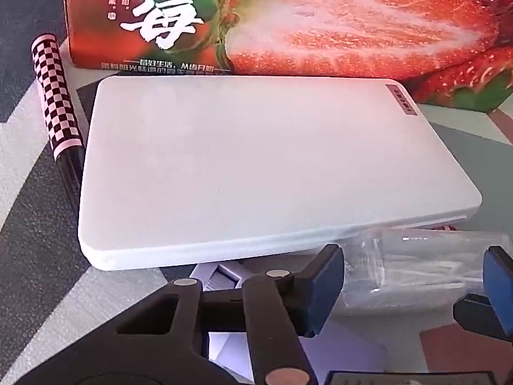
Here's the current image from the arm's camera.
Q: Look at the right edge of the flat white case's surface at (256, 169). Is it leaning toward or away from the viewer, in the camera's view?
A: away from the viewer
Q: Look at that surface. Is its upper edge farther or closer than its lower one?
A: farther
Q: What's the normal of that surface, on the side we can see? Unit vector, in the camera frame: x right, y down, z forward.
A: [0.11, -0.66, -0.74]
